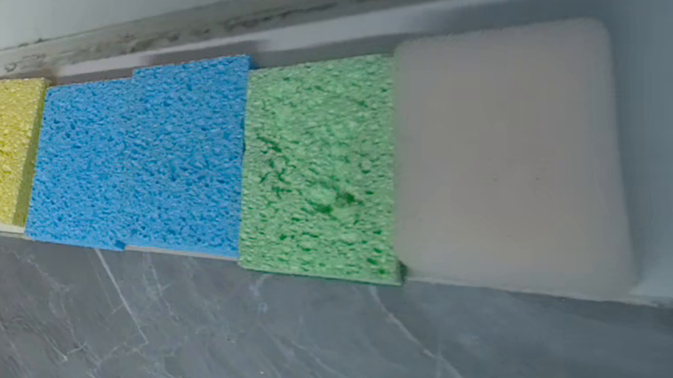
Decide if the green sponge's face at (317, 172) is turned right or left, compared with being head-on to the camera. Left
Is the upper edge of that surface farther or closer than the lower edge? Farther
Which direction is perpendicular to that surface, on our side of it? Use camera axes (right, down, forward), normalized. [-0.30, -0.26, -0.92]
